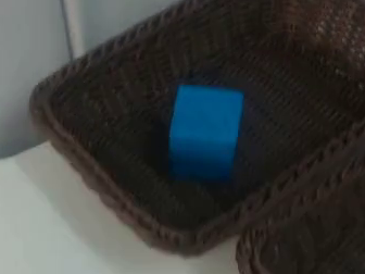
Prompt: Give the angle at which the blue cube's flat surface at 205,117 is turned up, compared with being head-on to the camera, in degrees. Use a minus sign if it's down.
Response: 40

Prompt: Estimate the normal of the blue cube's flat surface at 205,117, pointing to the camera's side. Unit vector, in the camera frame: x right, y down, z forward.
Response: [0.03, -0.62, -0.78]

